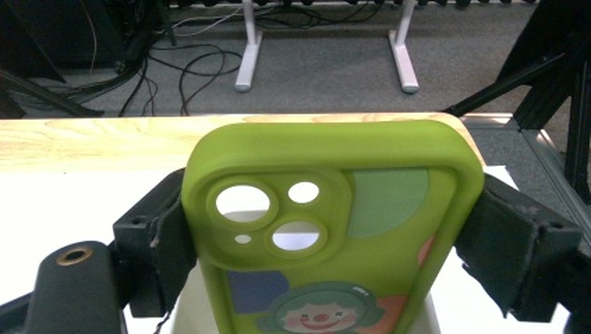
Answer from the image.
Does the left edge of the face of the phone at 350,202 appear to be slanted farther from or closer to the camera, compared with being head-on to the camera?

closer to the camera

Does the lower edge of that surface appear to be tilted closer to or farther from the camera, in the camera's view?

farther from the camera

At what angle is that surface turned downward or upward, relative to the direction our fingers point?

15° downward

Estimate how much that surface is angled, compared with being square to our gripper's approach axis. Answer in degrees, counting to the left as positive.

-4

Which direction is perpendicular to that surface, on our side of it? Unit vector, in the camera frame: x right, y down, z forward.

[0.07, 0.55, -0.83]

